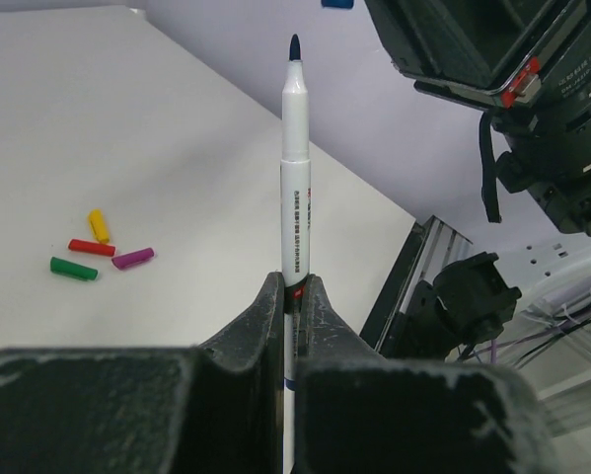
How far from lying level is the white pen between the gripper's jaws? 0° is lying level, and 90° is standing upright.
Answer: 55 deg
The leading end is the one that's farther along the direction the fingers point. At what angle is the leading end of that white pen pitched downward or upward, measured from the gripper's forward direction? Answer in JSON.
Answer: {"direction": "up", "degrees": 60}
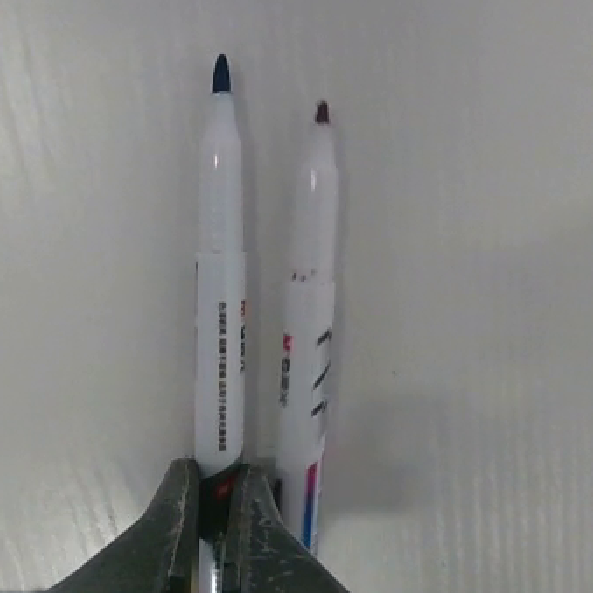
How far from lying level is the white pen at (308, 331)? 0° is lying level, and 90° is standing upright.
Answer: 4 deg
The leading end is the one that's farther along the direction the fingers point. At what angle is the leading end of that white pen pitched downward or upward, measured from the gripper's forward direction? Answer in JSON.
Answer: {"direction": "up", "degrees": 51}
